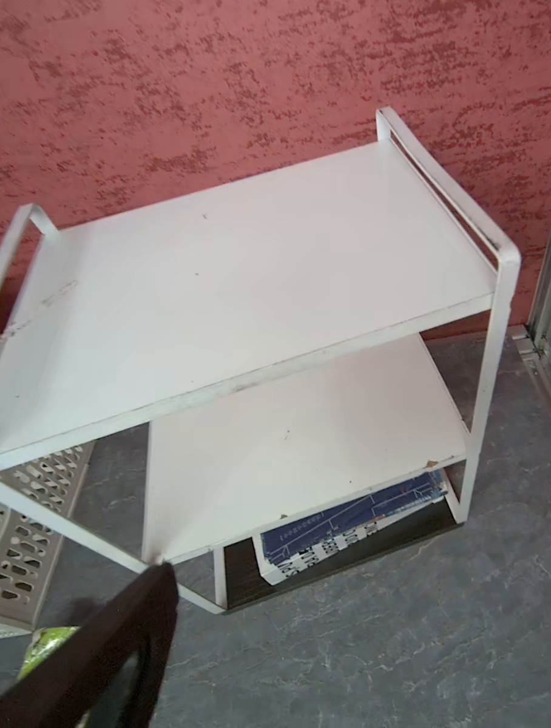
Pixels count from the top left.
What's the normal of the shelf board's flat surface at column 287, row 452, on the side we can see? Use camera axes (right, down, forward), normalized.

[-0.27, -0.62, -0.73]

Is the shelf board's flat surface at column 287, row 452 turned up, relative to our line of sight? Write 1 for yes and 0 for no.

1

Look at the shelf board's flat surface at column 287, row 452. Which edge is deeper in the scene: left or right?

The left edge.

